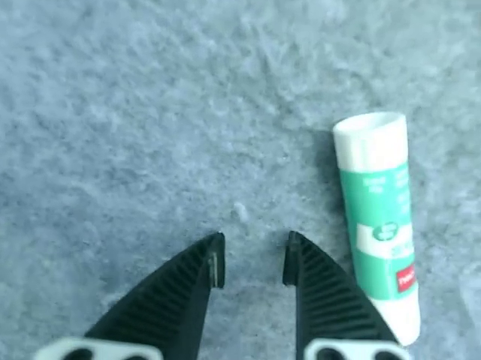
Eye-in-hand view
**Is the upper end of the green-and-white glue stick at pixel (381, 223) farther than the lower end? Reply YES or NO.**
NO

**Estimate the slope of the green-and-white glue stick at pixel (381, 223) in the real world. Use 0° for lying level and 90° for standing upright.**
0 deg.

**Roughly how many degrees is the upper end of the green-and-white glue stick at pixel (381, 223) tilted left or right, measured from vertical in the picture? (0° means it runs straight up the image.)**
Left by 7 deg.

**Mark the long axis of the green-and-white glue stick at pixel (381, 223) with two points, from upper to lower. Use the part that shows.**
(367, 113) and (397, 345)

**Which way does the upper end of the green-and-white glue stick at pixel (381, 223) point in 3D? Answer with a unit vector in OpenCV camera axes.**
[-0.25, -0.91, -0.34]

